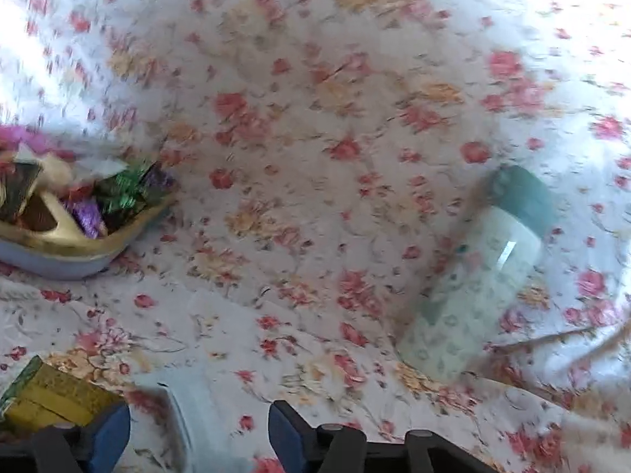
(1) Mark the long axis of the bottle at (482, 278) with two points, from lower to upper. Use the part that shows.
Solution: (419, 374) and (534, 175)
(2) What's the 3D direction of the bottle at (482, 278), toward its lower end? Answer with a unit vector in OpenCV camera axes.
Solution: x=-0.47, y=0.87, z=0.13
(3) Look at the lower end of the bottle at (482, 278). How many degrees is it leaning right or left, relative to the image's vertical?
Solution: 30° left.
